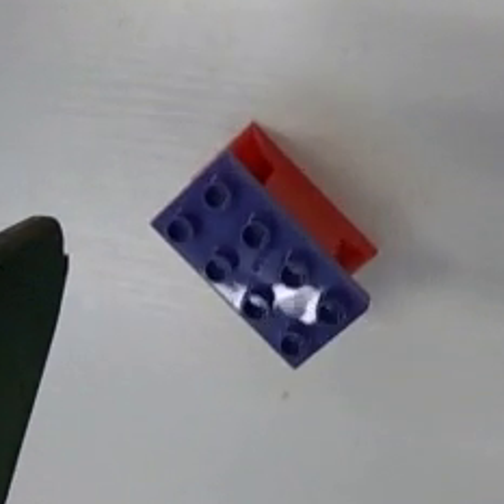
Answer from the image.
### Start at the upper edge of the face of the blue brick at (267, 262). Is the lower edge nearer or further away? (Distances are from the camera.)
Further away.

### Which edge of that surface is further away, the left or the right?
Left.

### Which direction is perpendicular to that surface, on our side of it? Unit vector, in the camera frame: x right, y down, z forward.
(-0.18, 0.30, -0.94)

